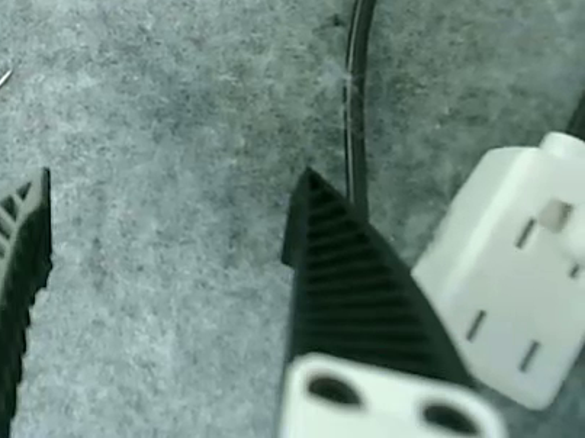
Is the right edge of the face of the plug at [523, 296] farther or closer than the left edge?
Farther
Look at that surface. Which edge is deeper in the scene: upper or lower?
Lower
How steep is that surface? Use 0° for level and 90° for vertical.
2 degrees
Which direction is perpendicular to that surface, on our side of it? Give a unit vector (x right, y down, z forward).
[0.09, 0.08, -0.99]
